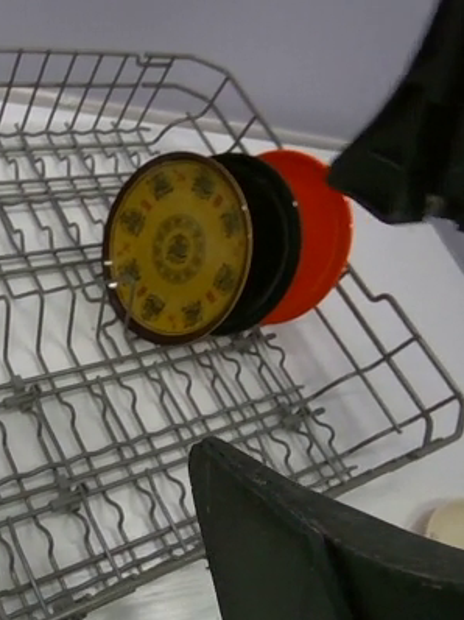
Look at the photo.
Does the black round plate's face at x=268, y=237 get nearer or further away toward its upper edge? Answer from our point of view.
further away
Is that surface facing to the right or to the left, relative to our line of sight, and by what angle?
to the left by 22 degrees
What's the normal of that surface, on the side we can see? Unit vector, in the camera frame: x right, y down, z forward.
(-0.42, -0.09, -0.90)
